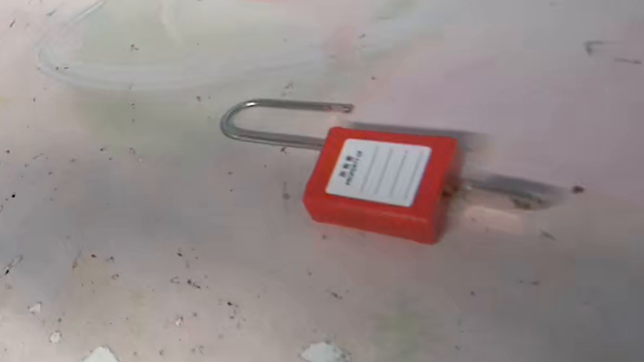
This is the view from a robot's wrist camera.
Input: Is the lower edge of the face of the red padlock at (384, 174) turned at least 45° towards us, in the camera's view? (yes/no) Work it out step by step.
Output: Normal (right, down, forward): x=-0.21, y=-0.48, z=-0.85
Result: no
